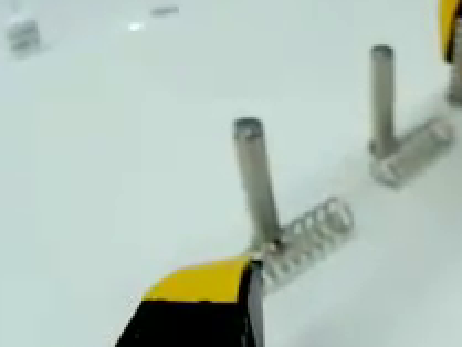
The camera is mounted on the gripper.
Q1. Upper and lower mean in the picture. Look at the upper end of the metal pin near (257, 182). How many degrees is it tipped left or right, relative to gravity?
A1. 0 deg

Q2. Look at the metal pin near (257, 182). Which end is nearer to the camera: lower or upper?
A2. Upper

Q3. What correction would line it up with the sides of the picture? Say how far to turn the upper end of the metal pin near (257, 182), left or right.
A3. Turn it 11 deg right

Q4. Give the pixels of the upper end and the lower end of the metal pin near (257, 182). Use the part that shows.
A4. (245, 118) and (271, 245)

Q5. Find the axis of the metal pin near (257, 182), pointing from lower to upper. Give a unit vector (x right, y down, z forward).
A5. x=-0.17, y=-0.80, z=-0.58

